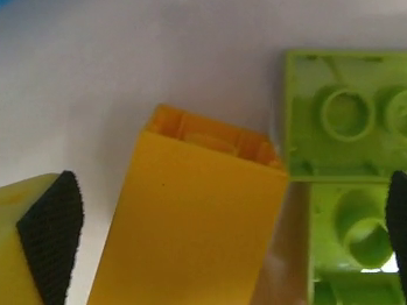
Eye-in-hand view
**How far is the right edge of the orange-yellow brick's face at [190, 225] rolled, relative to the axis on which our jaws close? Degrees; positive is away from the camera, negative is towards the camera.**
3

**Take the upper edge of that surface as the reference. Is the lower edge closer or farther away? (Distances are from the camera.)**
Farther away.

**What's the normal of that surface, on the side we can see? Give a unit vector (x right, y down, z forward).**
x=0.00, y=0.26, z=-0.96

